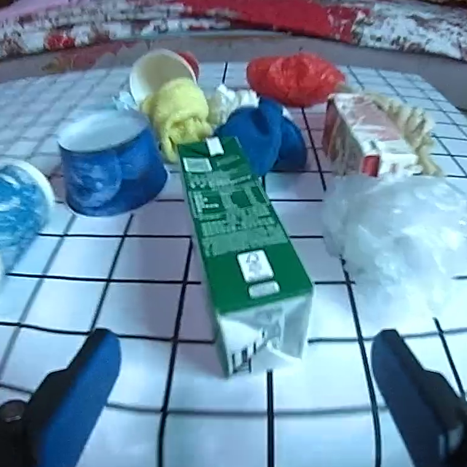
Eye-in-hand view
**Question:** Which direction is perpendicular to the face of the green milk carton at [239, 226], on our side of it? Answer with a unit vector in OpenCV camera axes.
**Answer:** (-0.04, -0.76, -0.64)

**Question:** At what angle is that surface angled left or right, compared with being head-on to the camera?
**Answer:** left by 3°

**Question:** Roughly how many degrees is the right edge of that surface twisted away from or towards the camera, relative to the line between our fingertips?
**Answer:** towards by 2°

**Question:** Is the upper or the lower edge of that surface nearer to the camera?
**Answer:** lower

